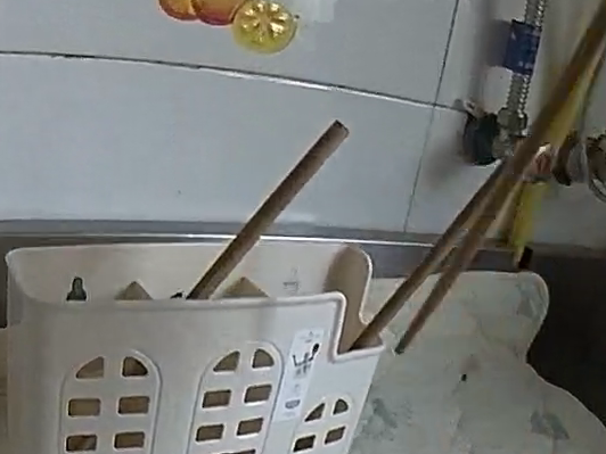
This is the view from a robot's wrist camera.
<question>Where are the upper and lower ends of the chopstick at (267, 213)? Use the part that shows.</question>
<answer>(343, 124) and (192, 302)</answer>
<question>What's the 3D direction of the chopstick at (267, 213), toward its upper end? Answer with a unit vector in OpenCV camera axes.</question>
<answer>(0.65, -0.75, -0.12)</answer>
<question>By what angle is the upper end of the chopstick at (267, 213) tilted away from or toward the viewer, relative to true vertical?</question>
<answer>away by 7°</answer>
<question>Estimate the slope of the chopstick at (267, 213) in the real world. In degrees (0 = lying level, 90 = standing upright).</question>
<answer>61°</answer>
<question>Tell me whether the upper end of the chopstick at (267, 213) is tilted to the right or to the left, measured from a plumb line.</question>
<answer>right</answer>
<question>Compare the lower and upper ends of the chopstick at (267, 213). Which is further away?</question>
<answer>lower</answer>
